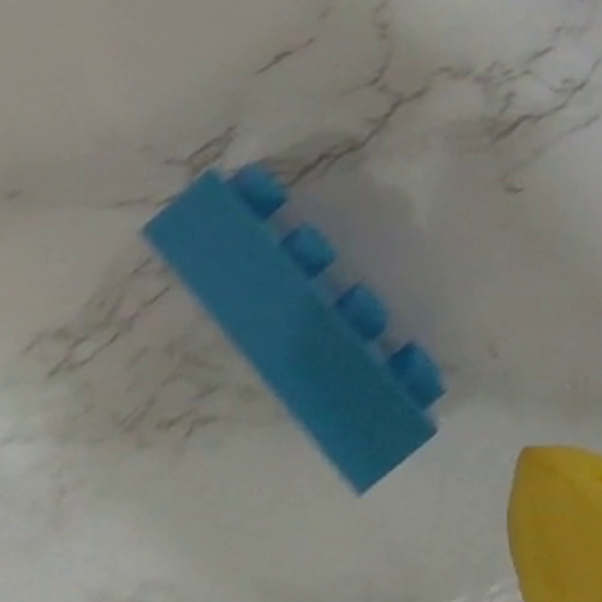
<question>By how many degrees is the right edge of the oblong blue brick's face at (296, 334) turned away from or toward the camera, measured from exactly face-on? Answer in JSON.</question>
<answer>{"direction": "toward", "degrees": 7}</answer>
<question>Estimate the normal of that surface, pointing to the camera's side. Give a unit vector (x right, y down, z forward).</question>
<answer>(-0.11, 0.11, -0.99)</answer>
